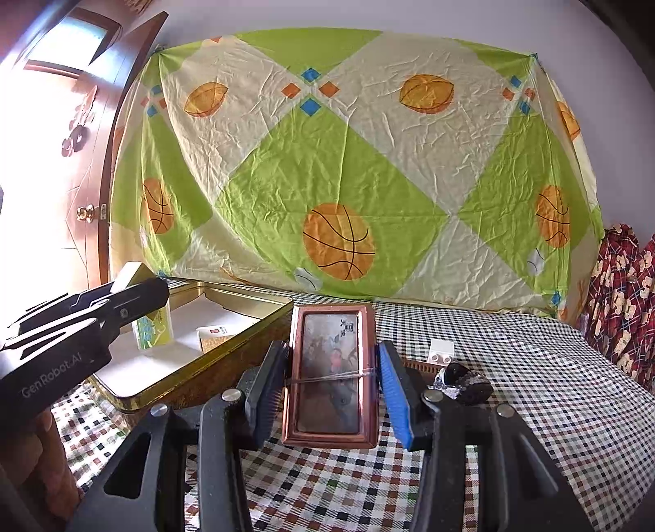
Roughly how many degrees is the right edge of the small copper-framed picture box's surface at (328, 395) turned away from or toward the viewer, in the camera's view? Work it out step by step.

Normal (right, down, forward): (-0.11, -0.61, -0.79)
Result: 6 degrees toward.

